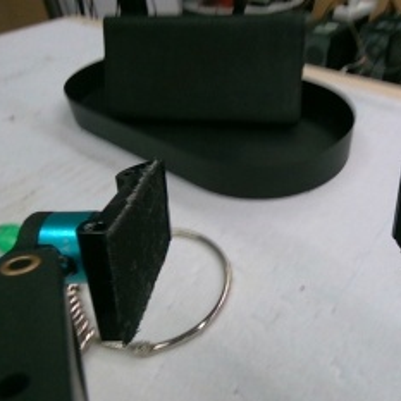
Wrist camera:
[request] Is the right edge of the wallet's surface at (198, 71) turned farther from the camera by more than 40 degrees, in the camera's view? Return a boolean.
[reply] false
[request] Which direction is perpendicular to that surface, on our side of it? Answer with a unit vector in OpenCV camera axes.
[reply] (-0.29, 0.15, -0.95)
